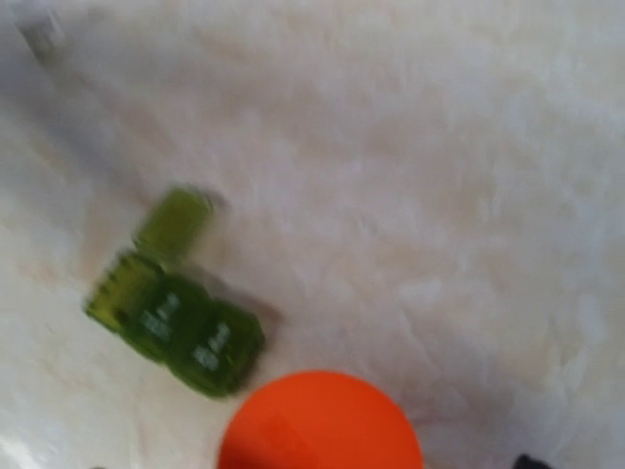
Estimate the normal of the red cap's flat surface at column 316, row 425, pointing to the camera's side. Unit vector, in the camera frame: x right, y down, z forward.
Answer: [-0.10, -0.46, -0.88]
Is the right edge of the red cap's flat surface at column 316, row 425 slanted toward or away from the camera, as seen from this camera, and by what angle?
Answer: Toward the camera by 5 deg
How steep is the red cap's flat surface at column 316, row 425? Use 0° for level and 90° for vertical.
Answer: 1 deg
